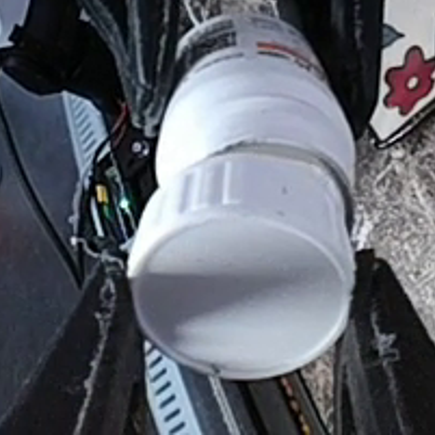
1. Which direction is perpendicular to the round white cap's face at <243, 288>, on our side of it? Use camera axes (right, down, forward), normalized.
(-0.04, 0.52, -0.85)
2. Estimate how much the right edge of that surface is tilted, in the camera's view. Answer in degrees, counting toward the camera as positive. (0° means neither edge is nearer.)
0
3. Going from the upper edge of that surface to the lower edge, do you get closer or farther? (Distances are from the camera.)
Farther
